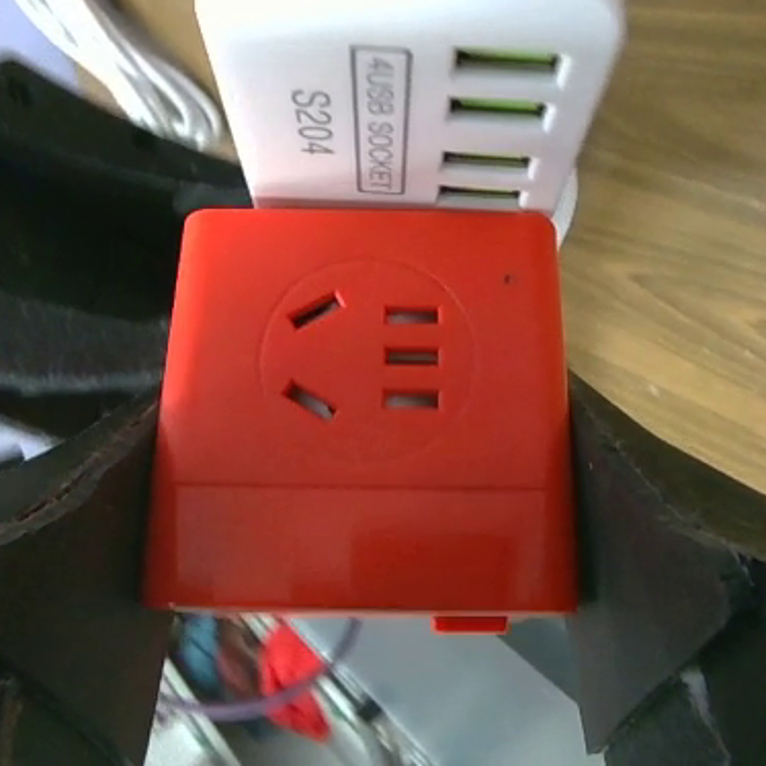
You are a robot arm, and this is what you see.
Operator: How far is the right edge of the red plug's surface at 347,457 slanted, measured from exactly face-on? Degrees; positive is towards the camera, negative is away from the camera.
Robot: 4
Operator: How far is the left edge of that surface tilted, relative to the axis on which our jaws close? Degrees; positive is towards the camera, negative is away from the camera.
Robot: 1
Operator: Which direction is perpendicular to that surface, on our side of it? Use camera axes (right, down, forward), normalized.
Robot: [-0.02, -0.22, -0.97]
